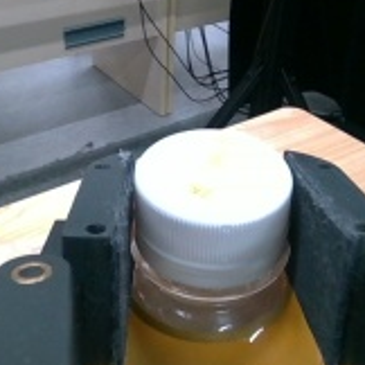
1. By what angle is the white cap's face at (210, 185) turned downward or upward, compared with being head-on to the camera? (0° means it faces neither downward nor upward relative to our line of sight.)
upward by 51°
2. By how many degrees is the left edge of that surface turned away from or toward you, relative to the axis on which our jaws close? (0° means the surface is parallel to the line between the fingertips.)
toward me by 2°
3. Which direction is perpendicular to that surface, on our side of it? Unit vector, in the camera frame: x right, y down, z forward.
[0.06, -0.78, -0.63]
